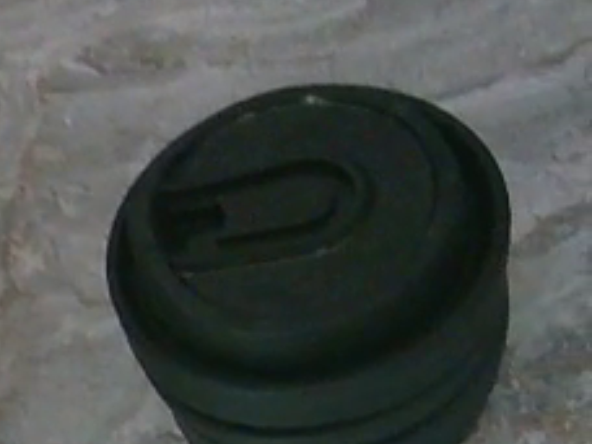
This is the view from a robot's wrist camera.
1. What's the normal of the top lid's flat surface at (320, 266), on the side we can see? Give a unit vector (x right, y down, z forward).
x=-0.08, y=-0.53, z=-0.85
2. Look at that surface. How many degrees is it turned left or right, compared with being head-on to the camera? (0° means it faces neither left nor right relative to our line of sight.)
4° left
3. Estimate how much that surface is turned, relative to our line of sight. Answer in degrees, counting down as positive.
-30
